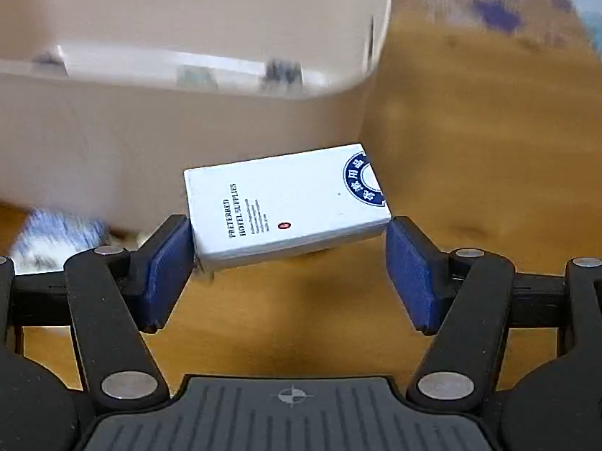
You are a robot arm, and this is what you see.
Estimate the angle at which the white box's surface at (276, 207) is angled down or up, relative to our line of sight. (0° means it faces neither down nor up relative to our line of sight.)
35 degrees up
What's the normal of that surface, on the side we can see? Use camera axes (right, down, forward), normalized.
(0.06, -0.55, -0.83)
